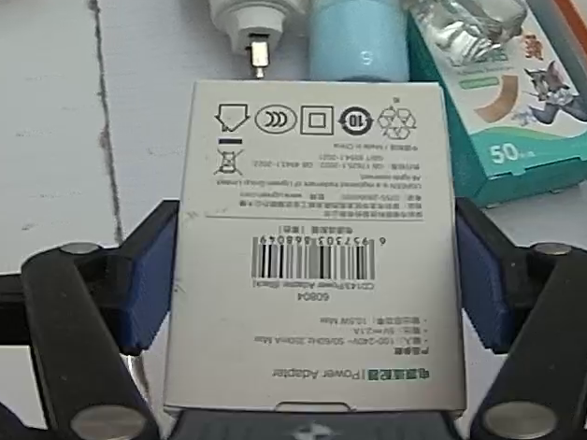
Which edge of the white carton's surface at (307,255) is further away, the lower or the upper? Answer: The upper edge
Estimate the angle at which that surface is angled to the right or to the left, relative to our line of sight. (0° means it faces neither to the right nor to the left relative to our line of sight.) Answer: 0 degrees
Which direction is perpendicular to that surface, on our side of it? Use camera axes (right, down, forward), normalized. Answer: x=-0.02, y=-0.37, z=-0.93
